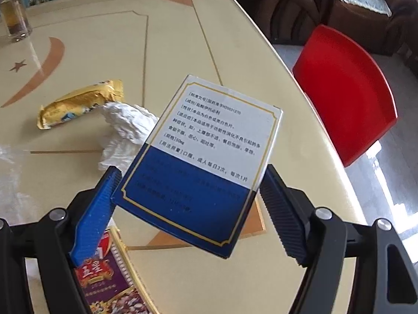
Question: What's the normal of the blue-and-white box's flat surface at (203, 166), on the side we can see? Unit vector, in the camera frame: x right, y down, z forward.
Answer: x=0.04, y=-0.36, z=-0.93

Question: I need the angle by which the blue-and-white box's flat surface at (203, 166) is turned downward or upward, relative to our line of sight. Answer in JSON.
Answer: {"direction": "up", "degrees": 19}

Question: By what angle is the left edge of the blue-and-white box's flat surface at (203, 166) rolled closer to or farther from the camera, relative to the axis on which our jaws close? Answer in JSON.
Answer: {"direction": "farther", "degrees": 2}

